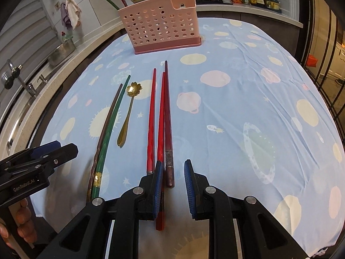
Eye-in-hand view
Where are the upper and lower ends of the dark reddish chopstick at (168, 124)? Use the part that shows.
(166, 60) and (170, 187)
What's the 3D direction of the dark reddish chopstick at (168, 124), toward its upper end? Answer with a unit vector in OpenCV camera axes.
(-0.05, -0.83, 0.56)
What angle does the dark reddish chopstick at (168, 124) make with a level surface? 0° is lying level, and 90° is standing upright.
0°.
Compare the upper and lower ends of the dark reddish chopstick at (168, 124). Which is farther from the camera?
Upper.
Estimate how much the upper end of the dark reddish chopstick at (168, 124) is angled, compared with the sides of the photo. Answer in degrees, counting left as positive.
2
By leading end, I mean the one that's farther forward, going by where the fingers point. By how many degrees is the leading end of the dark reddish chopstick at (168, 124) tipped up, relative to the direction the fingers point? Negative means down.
42
